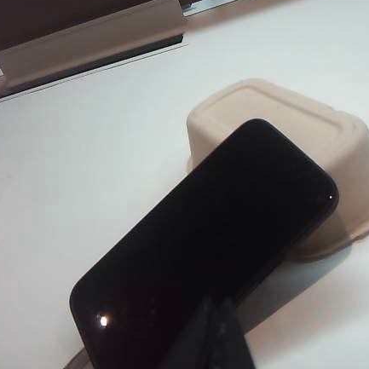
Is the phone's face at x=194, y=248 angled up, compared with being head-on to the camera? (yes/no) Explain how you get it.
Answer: Normal (right, down, forward): (-0.50, -0.38, -0.78)
Result: Yes.
